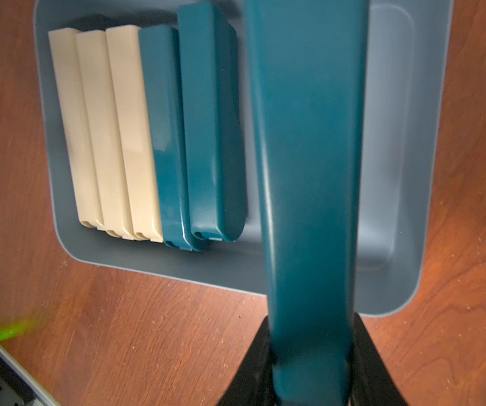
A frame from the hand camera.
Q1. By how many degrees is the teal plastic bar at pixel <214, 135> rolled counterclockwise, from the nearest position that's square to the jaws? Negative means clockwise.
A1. 1

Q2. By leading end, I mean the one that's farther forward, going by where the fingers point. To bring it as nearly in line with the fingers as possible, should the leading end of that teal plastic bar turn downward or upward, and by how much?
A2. Turn it down by 72 degrees

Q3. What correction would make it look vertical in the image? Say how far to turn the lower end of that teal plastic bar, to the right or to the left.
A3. Turn it left by 4 degrees

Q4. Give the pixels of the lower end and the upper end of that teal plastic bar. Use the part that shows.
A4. <221, 242> and <206, 0>

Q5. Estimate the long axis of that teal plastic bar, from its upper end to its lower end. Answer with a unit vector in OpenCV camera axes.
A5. [0.05, 0.99, 0.14]

